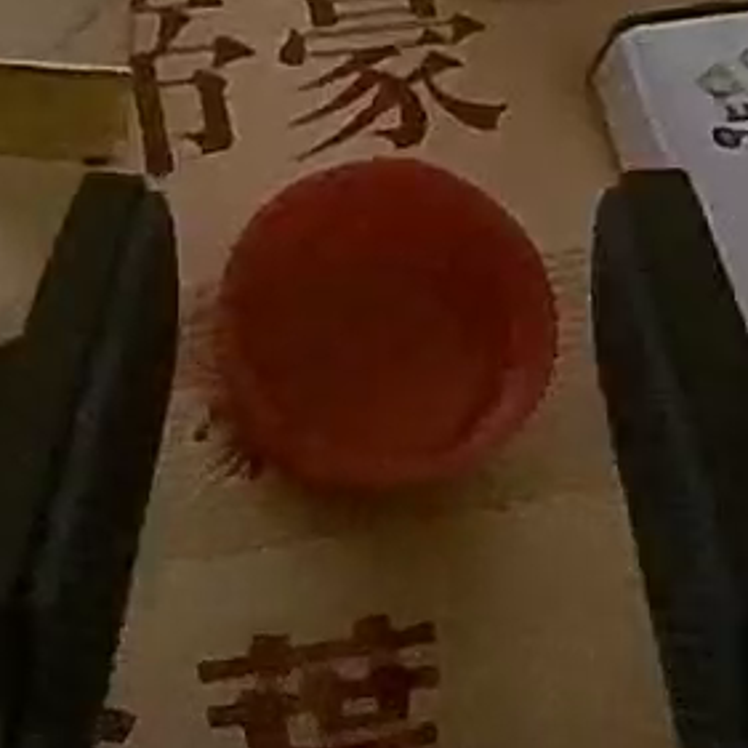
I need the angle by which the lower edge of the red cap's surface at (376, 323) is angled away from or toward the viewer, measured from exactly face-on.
7 degrees toward.

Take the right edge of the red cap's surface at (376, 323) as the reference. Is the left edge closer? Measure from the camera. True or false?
True.

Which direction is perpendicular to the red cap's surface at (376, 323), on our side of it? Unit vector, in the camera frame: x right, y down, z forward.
x=0.21, y=-0.09, z=-0.97

